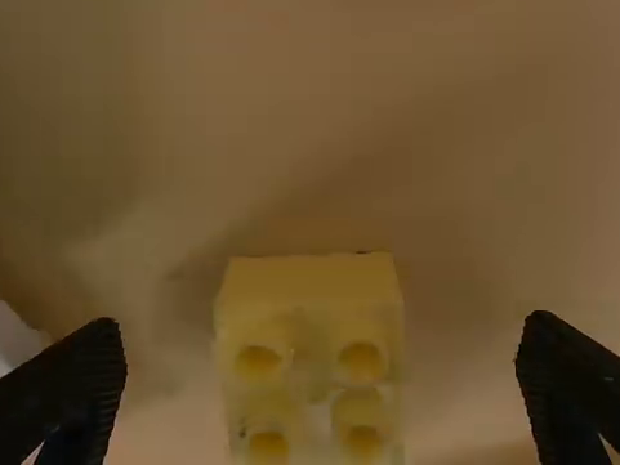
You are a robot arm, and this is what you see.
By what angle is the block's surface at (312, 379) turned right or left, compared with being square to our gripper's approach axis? 2 degrees left.
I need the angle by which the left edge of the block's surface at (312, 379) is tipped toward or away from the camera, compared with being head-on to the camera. 3 degrees away from the camera.
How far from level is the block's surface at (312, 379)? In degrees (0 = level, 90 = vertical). 5 degrees.
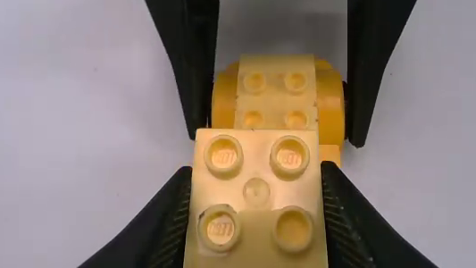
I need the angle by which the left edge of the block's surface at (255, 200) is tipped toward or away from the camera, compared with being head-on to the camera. 4 degrees away from the camera.
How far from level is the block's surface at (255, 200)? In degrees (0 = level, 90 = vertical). 3 degrees.
